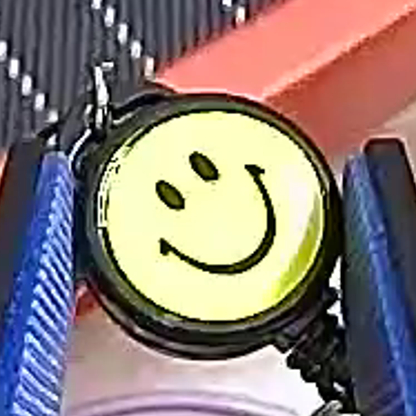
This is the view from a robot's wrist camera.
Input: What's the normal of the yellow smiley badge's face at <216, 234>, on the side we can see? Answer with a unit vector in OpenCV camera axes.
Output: [0.11, -0.23, -0.97]
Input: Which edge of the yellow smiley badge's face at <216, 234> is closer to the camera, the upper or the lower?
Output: the lower edge
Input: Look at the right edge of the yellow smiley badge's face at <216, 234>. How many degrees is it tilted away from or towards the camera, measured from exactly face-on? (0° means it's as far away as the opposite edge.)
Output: 7° away from the camera
